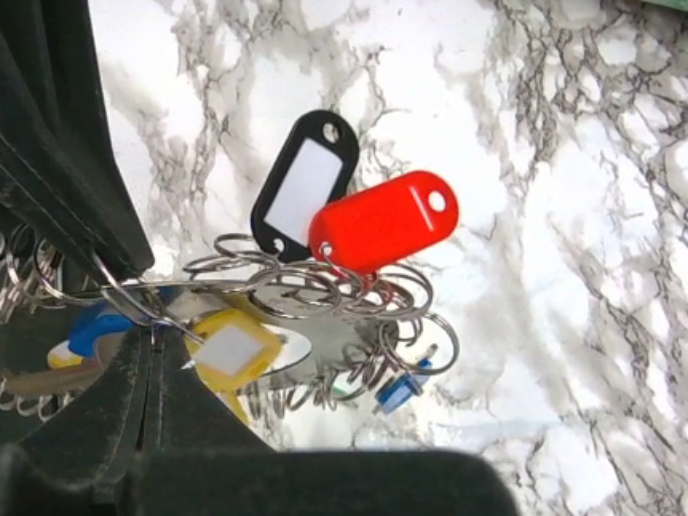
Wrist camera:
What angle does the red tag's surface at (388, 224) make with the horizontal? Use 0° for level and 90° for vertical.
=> 27°.
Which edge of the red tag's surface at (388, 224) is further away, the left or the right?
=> The right edge.
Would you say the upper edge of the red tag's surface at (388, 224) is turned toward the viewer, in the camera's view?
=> No.
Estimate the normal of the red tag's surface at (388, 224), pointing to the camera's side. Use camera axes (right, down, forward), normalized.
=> (0.43, -0.24, -0.87)
